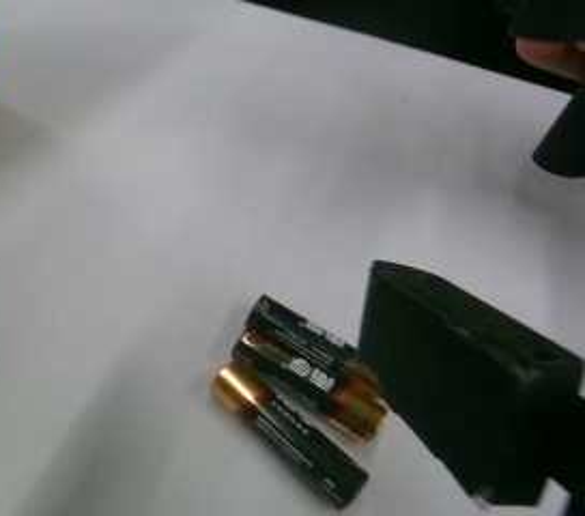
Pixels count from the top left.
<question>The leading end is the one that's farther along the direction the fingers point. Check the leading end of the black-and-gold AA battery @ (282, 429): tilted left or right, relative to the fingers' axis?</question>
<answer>left</answer>
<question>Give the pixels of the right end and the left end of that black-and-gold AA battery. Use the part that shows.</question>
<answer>(354, 497) and (220, 371)</answer>
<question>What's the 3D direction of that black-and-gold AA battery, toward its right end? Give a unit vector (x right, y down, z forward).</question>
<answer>x=0.78, y=0.60, z=-0.18</answer>
